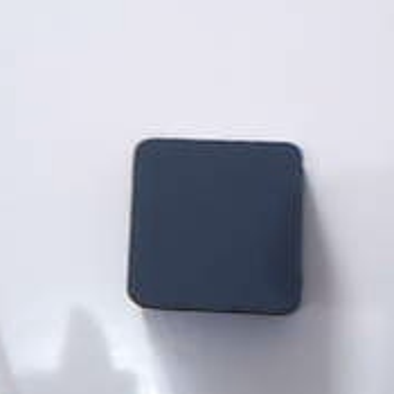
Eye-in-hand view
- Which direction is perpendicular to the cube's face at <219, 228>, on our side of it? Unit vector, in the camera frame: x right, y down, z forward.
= [-0.09, -0.16, -0.98]
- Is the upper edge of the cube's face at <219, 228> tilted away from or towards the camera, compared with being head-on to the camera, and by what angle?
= 7 degrees away
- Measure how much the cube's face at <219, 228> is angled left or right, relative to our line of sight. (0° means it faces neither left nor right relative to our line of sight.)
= 4 degrees left
